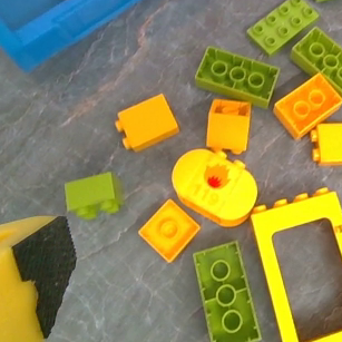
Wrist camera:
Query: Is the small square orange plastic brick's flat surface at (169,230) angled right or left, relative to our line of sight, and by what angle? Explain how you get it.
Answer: Normal (right, down, forward): (-0.07, -0.22, -0.97)
Result: 4° left
